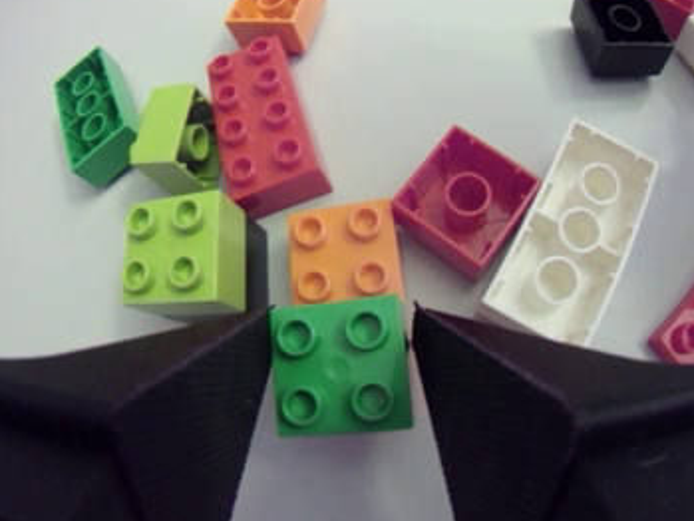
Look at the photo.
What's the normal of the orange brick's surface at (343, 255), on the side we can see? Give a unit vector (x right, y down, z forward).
x=-0.18, y=-0.27, z=-0.95
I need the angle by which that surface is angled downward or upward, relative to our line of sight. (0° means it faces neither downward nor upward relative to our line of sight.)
up by 16 degrees
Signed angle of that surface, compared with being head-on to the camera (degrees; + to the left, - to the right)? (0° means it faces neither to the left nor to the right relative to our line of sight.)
12
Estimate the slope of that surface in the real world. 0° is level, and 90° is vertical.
2 degrees
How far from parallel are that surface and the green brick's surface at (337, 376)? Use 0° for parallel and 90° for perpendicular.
10 degrees
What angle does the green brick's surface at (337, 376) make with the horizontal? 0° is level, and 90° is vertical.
10 degrees
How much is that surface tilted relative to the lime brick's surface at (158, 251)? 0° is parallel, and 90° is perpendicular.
7 degrees
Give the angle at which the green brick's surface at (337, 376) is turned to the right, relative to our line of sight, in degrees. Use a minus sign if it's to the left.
-6
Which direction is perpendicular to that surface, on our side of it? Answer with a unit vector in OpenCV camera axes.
x=-0.08, y=-0.14, z=-0.99
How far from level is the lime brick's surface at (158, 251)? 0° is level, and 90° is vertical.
3 degrees
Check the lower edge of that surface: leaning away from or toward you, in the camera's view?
toward
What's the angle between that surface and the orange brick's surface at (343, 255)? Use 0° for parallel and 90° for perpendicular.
3 degrees
